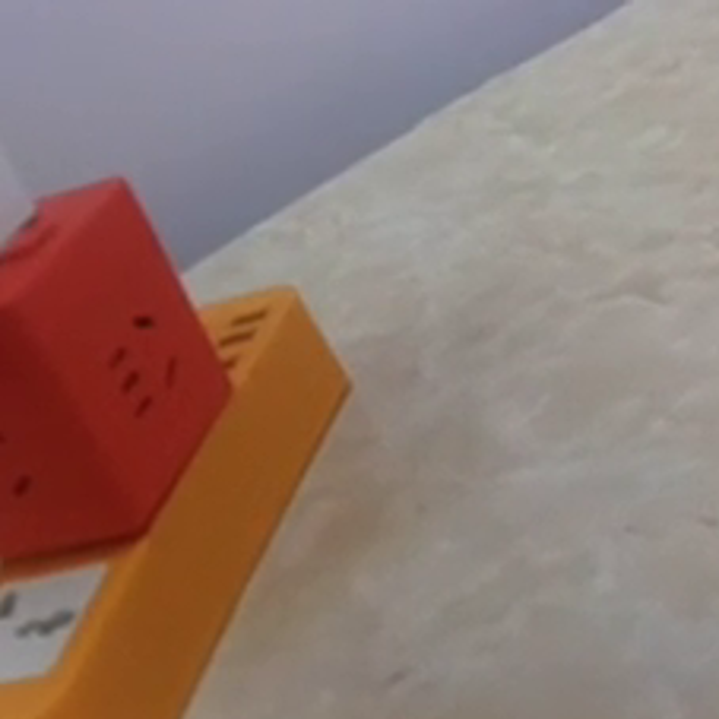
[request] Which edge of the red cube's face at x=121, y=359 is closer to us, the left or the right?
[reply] Left
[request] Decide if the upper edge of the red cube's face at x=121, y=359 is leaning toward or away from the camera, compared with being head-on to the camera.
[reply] Away
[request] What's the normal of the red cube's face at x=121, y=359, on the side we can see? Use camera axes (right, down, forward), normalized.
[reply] (0.86, -0.17, -0.49)
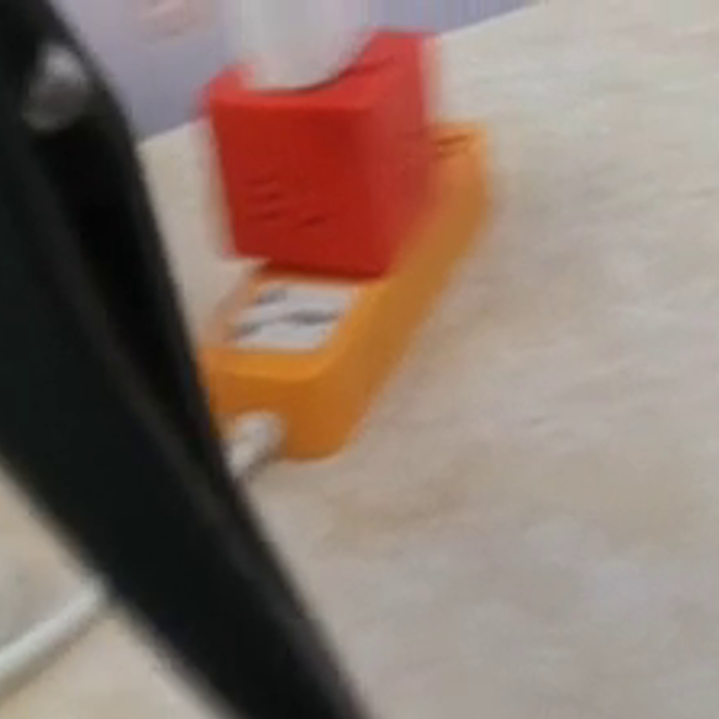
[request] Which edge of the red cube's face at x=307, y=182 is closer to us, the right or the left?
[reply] Right
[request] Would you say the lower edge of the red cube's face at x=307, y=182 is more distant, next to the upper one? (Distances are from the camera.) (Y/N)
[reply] Y
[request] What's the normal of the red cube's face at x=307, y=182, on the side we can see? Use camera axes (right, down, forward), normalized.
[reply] (-0.32, 0.58, -0.75)
